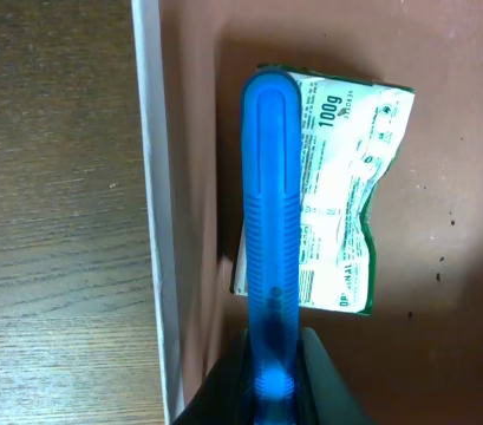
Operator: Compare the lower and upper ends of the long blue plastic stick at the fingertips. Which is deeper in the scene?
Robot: The lower end.
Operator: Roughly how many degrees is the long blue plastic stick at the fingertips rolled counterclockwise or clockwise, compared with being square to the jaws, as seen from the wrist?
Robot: Counterclockwise by 1°.
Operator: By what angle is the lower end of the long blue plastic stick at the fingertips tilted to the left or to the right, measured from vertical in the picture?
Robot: 0°.
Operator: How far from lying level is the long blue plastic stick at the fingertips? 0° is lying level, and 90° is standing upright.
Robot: 3°.
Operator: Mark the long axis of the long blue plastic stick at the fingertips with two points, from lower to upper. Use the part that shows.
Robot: column 274, row 423 and column 271, row 70
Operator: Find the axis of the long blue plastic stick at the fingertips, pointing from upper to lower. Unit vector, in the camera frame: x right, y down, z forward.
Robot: x=0.03, y=0.96, z=0.28
